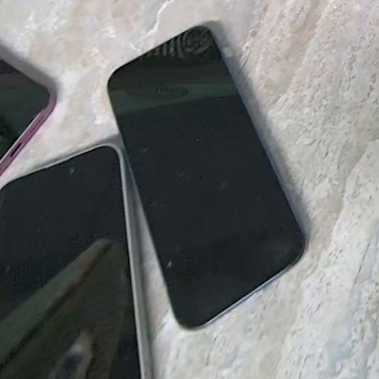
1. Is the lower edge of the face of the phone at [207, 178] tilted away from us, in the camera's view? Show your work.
Normal (right, down, forward): (-0.37, -0.18, -0.91)
Result: no
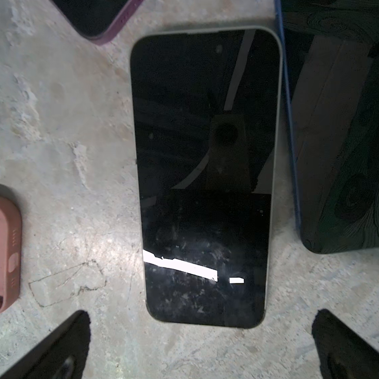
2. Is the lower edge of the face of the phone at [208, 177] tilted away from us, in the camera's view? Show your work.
Normal (right, down, forward): (-0.15, 0.21, -0.97)
Result: yes
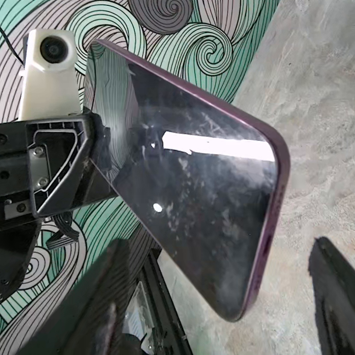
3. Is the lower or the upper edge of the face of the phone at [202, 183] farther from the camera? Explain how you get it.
Normal (right, down, forward): (-0.82, 0.23, -0.53)
Result: lower
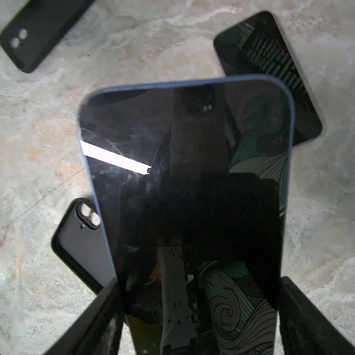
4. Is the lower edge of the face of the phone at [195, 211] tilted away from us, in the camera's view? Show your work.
Normal (right, down, forward): (-0.08, 0.33, -0.94)
Result: yes
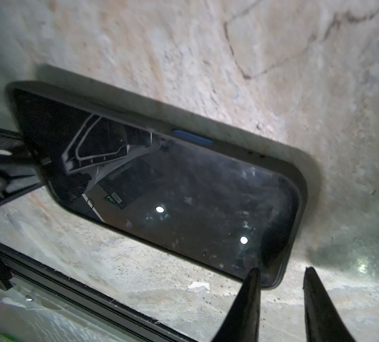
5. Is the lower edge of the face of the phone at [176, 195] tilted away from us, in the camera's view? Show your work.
Normal (right, down, forward): (-0.59, 0.42, -0.69)
Result: yes
